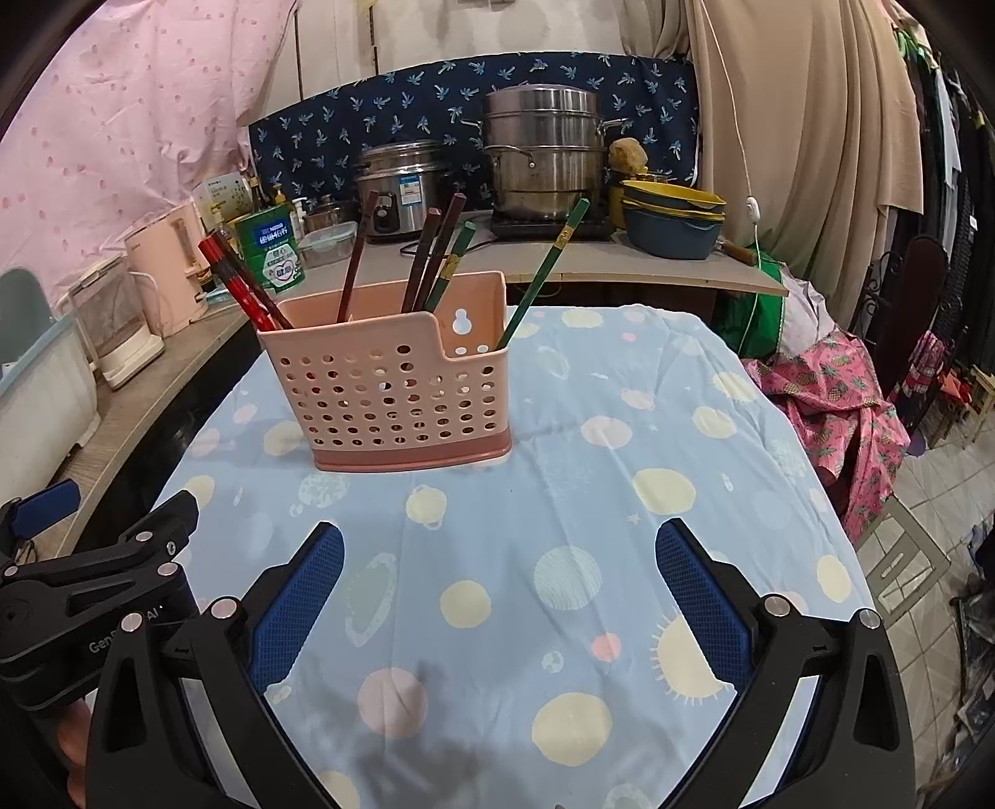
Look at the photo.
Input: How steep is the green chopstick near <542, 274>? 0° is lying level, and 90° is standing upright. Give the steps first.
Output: Ends: lower <498, 351>; upper <586, 199>
Axis, upper to lower (right, down, forward): (-0.45, 0.75, 0.49)
Up: (-0.05, -0.78, -0.63)
Result: 60°
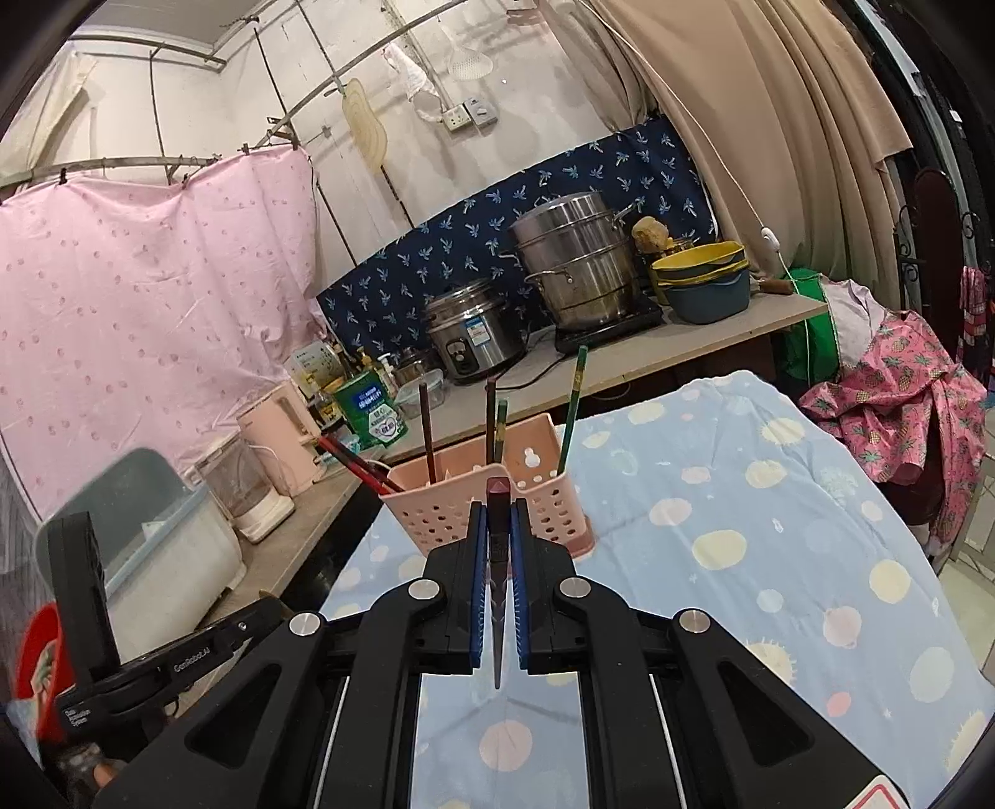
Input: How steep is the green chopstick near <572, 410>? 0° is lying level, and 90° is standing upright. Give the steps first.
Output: Ends: upper <584, 344>; lower <559, 476>
Axis, lower to upper (right, down, forward): (0.11, -0.94, -0.33)
Up: (-0.40, -0.86, -0.32)
Result: 60°
